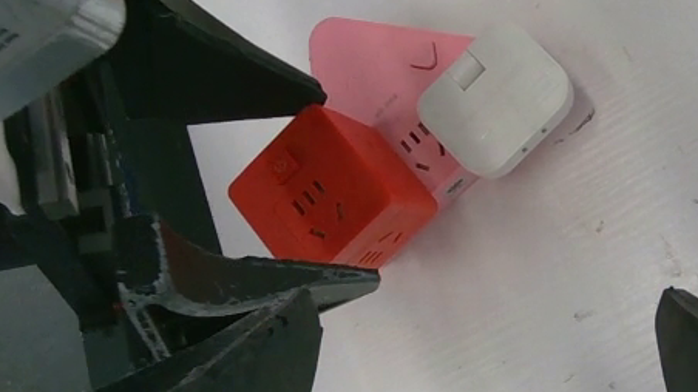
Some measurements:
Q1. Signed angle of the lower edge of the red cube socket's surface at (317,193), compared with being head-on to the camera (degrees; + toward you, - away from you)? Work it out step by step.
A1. Normal (right, down, forward): x=-0.49, y=-0.09, z=-0.87
Result: 6

